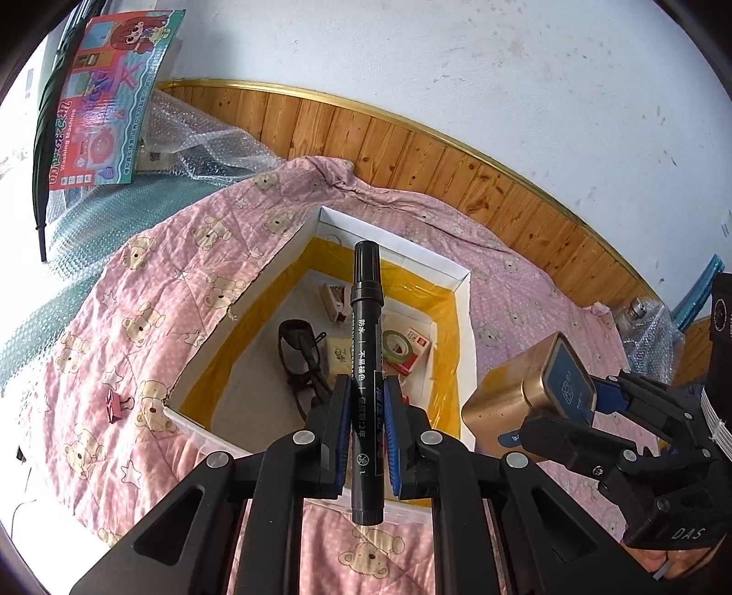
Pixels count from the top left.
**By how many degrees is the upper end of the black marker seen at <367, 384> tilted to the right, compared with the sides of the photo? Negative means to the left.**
0

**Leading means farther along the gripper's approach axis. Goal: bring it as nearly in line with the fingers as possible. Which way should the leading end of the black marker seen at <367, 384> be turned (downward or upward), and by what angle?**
Turn it downward by 52 degrees.

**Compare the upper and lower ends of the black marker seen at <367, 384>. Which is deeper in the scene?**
The upper end.

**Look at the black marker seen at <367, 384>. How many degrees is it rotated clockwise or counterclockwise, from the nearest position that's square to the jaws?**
0 degrees.

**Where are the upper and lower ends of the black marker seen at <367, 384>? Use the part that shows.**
<366, 240> and <368, 525>

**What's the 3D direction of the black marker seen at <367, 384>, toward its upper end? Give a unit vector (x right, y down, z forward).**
(-0.01, -0.91, 0.42)

